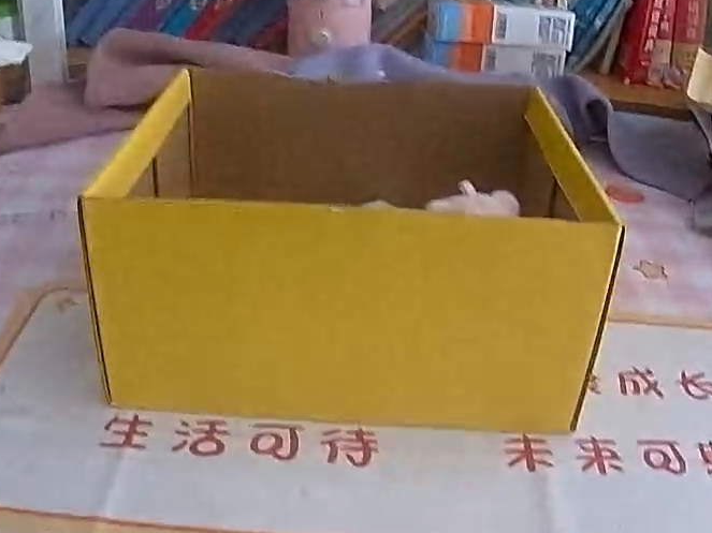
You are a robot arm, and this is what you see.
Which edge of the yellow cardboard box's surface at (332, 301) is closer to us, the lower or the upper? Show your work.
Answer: Normal (right, down, forward): (-0.02, 0.51, -0.86)
Result: Upper.
